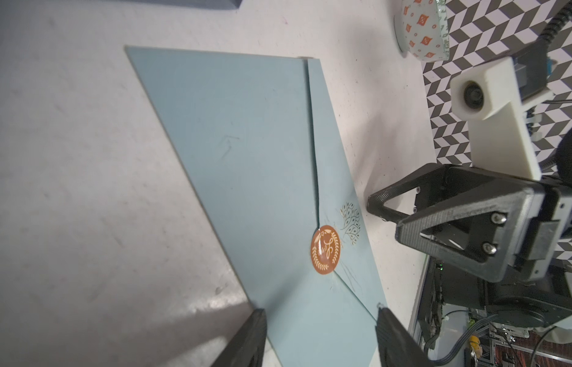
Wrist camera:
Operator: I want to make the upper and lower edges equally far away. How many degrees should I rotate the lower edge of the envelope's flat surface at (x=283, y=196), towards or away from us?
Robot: Turn it 3° away from us.
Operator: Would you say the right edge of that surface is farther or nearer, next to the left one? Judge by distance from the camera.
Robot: Farther.
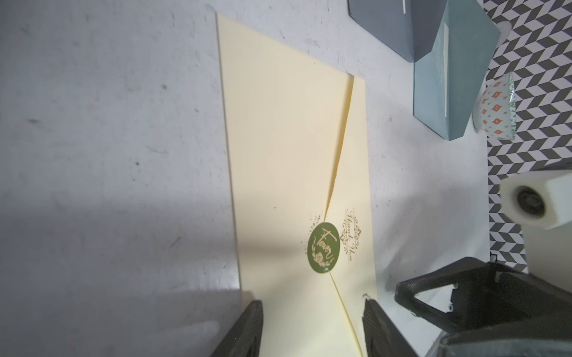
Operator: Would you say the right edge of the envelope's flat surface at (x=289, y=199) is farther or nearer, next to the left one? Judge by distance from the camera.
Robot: Farther.
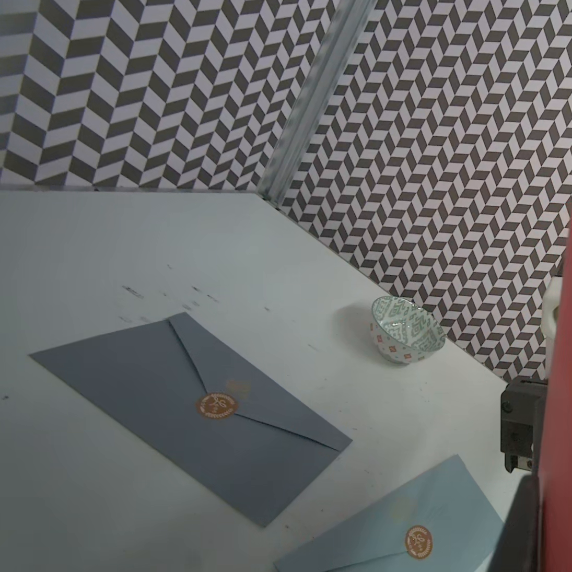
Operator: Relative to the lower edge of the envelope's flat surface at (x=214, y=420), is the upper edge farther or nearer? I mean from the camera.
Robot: Farther.
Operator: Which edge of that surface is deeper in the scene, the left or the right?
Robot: Right.
